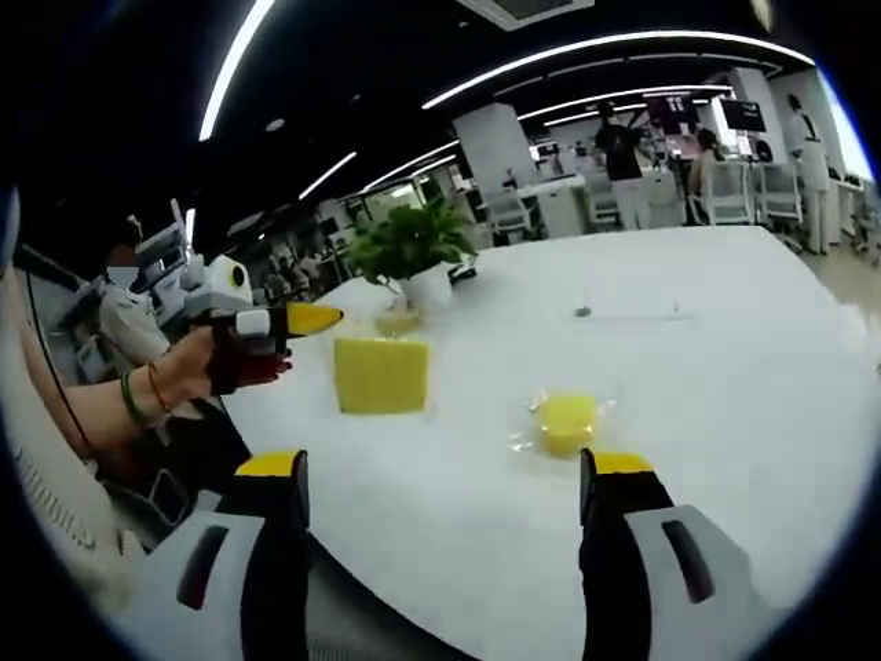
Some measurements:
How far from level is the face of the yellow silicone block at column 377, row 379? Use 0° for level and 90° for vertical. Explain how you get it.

Normal (right, down, forward): [0.00, -0.06, -1.00]
Up: [-0.36, -0.83, -0.42]
Result: 62°

